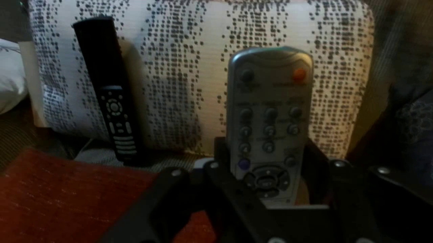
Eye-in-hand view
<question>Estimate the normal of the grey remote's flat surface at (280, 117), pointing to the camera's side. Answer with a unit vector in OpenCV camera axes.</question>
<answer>x=0.08, y=0.30, z=-0.95</answer>
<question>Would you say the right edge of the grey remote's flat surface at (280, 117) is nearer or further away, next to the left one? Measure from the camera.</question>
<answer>further away</answer>
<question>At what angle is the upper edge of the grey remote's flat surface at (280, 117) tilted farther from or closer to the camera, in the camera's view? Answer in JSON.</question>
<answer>{"direction": "closer", "degrees": 18}</answer>
